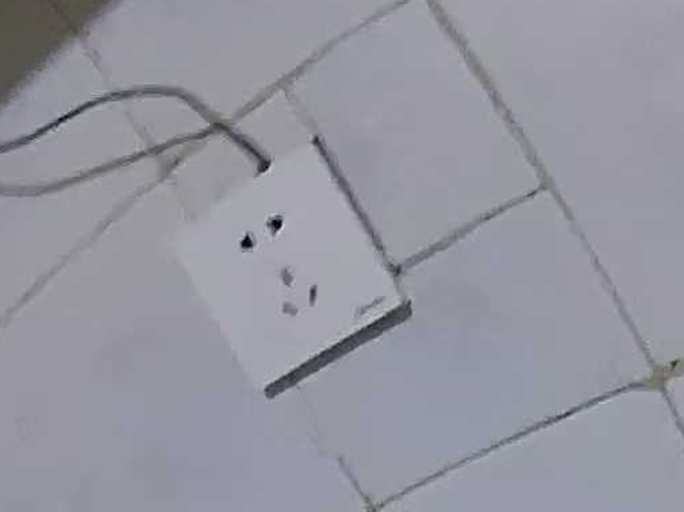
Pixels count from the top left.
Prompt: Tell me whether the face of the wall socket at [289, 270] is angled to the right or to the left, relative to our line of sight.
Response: To the left

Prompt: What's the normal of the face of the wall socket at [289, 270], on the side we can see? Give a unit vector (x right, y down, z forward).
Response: [-0.42, 0.06, -0.90]

